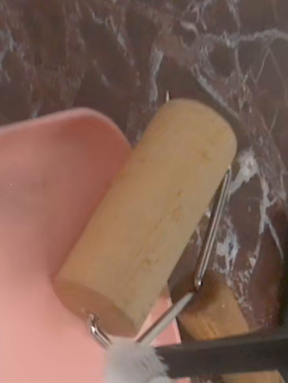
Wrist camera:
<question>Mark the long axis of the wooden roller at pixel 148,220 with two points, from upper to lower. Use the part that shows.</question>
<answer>210,108 and 91,324</answer>
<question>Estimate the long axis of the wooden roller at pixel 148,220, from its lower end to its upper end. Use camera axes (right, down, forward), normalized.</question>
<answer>(0.44, -0.75, 0.49)</answer>
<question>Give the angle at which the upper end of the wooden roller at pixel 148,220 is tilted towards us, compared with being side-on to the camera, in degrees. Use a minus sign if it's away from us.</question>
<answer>-28</answer>
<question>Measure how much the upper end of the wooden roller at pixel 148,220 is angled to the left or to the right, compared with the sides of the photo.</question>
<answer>29 deg right</answer>
